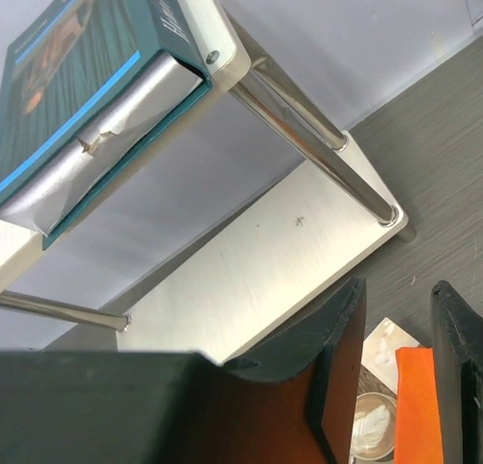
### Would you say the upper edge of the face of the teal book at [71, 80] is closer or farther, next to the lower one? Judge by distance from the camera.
farther

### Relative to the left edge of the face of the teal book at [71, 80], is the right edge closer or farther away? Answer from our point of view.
closer

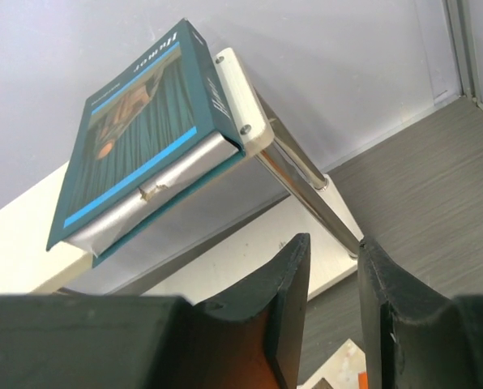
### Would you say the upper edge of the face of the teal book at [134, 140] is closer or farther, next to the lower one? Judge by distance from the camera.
farther

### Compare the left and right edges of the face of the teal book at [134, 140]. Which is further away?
the left edge

